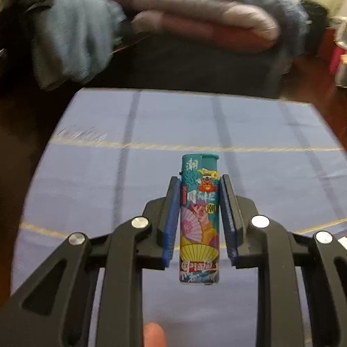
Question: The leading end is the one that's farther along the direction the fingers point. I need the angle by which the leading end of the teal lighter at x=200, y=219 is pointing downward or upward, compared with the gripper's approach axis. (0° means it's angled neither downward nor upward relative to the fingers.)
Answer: Upward by 47°.

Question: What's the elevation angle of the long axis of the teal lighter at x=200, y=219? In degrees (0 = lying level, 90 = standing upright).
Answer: 20°.

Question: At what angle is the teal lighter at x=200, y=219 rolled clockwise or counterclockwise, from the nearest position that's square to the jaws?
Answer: Clockwise by 1°.

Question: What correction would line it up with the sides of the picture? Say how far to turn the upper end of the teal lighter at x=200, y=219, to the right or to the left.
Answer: Turn it to the left by 1°.

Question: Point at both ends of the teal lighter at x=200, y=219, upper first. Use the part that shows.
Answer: x=201, y=153 and x=199, y=284

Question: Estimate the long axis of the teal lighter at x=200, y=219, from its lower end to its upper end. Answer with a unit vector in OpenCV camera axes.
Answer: x=0.06, y=-0.96, z=0.26

